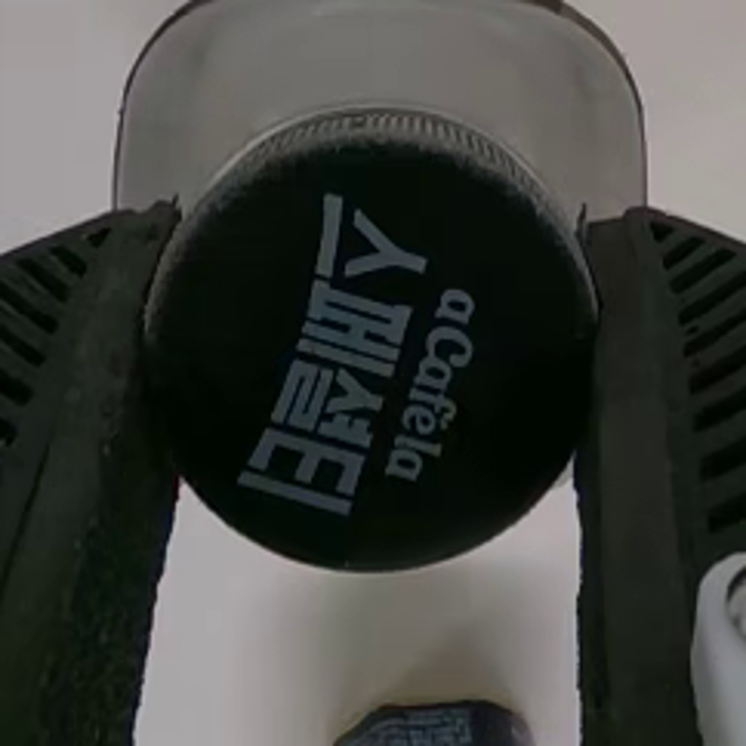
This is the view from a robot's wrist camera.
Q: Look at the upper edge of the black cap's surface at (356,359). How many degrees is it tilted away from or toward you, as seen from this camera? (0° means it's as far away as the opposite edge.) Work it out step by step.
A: Normal (right, down, forward): x=-0.08, y=0.37, z=-0.93
Result: 21° toward.
